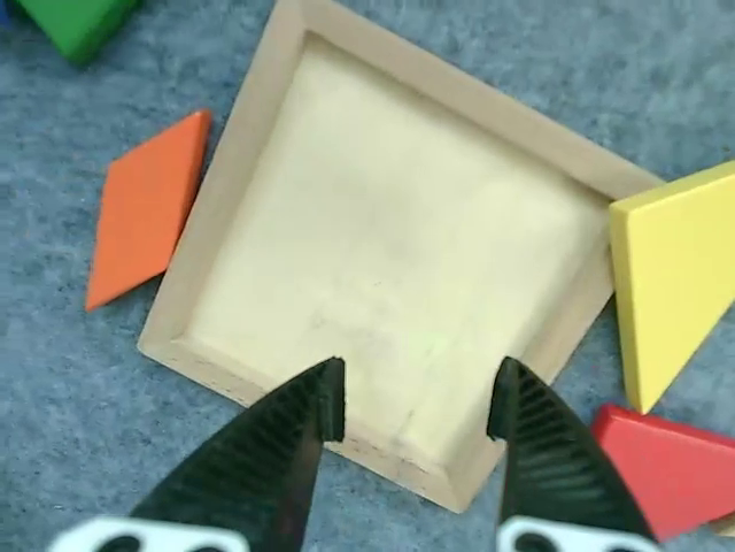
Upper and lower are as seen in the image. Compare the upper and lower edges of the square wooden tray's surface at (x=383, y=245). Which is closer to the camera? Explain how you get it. Normal (right, down, forward): x=-0.15, y=0.23, z=-0.96
Result: Upper
